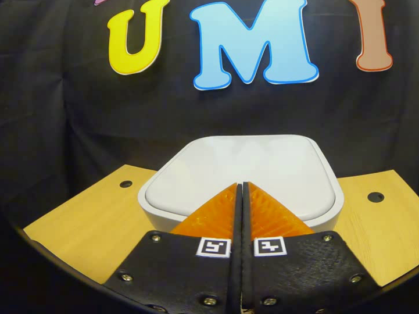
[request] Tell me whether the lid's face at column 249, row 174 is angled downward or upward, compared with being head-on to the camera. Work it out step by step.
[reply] Normal (right, down, forward): [-0.11, -0.88, -0.46]
Result: Up
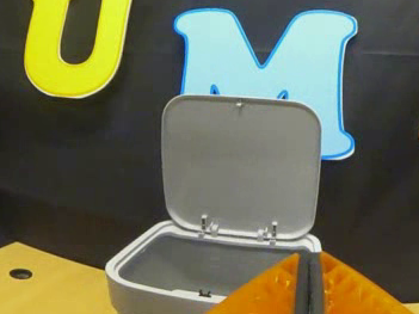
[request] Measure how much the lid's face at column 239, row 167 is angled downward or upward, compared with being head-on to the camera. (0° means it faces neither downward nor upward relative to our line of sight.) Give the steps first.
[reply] Normal (right, down, forward): [-0.26, 0.33, -0.91]
Result: 22 degrees down
